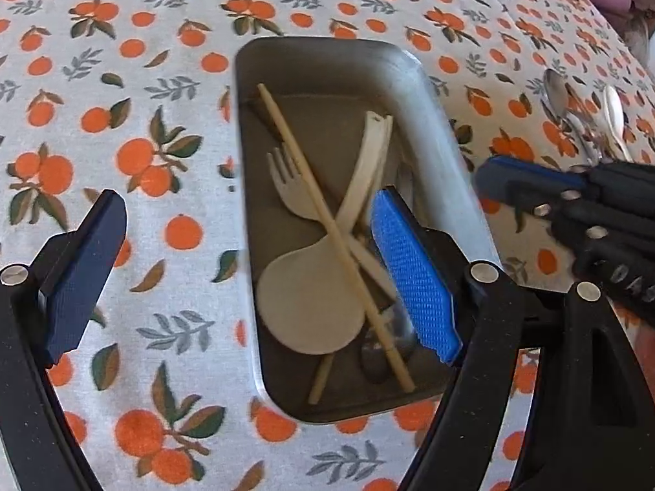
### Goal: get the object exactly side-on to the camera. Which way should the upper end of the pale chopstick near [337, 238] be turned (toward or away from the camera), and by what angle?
turn it toward the camera by 10°

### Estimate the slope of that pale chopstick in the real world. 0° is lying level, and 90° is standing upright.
4°

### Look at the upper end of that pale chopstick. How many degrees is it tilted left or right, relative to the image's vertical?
left by 26°

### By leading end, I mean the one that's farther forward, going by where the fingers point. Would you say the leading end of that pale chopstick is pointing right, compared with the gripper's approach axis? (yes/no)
no

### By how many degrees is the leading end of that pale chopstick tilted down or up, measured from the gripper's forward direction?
up by 38°

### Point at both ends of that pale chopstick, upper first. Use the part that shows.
[261, 82] and [409, 392]

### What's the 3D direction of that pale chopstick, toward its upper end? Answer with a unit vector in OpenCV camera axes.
[-0.42, -0.90, 0.15]

